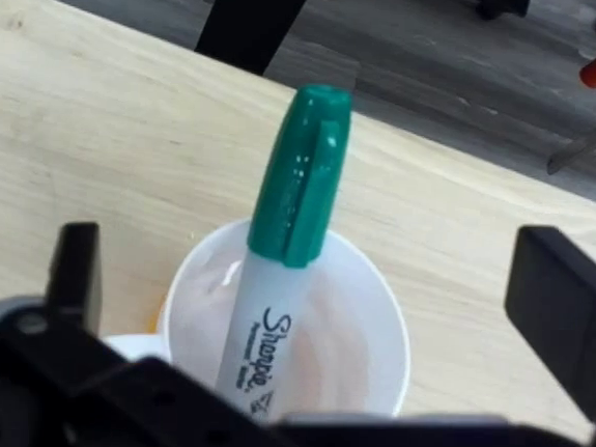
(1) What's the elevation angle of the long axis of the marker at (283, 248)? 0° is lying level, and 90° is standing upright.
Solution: 32 degrees
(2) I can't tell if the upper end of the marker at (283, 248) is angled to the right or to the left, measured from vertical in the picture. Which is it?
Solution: Right
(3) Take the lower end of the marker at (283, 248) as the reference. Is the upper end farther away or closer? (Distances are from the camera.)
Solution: Closer
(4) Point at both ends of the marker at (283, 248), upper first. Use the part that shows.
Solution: (330, 87) and (236, 413)
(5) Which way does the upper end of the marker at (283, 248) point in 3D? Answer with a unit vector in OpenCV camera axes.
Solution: [0.27, -0.95, -0.12]
